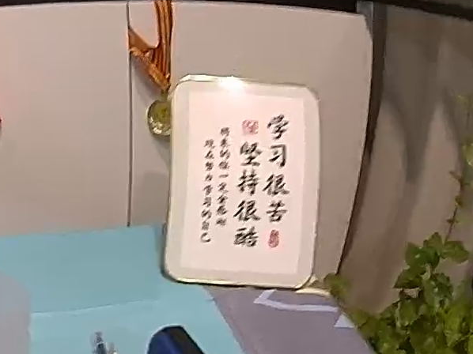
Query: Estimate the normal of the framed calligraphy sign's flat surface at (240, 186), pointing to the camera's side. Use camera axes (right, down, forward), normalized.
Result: [0.16, -0.07, -0.98]
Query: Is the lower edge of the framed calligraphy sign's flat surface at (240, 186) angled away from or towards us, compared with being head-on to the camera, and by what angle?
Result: 3 deg towards us
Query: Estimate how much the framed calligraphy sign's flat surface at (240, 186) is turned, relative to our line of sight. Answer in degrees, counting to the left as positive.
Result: -10
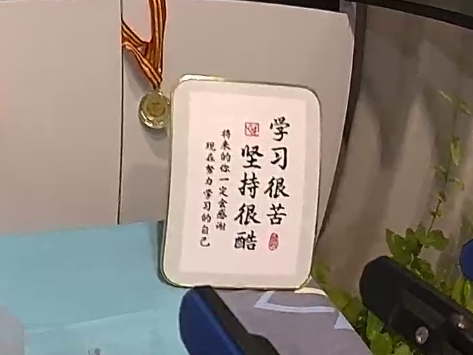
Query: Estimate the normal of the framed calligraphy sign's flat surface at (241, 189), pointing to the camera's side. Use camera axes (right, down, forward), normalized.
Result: [0.24, 0.00, -0.97]
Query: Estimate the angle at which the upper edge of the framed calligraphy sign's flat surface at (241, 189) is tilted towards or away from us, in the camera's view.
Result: 2 deg towards us
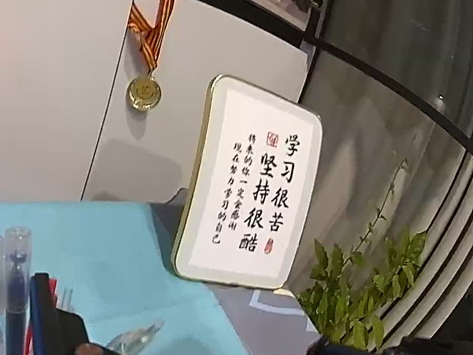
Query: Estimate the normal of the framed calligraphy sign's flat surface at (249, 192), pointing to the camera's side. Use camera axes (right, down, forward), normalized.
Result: [0.53, 0.11, -0.84]
